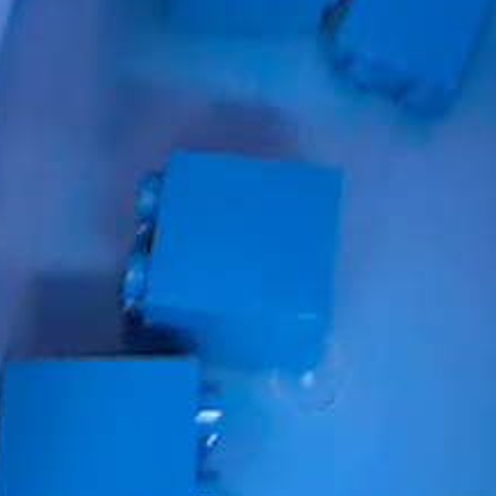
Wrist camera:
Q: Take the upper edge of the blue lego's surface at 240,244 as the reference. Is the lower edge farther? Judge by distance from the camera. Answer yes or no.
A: No.
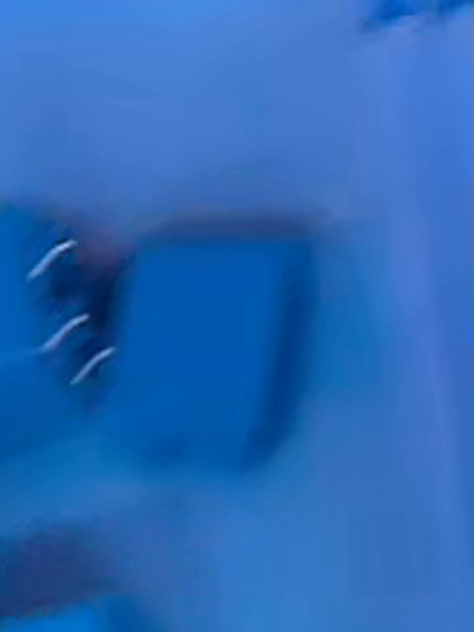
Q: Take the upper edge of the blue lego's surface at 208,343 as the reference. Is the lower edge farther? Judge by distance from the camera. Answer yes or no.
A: No.
